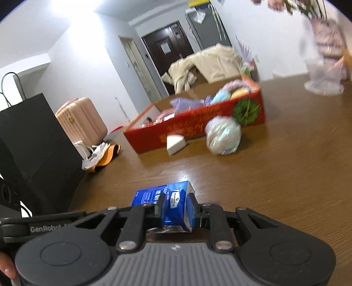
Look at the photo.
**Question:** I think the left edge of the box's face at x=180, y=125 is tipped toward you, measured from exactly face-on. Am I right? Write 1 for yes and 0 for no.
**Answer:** 0

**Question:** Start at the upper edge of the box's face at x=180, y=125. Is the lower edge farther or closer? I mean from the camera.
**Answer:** Farther

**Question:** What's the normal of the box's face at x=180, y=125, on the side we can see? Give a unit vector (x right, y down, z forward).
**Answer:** [-0.19, 0.56, -0.80]

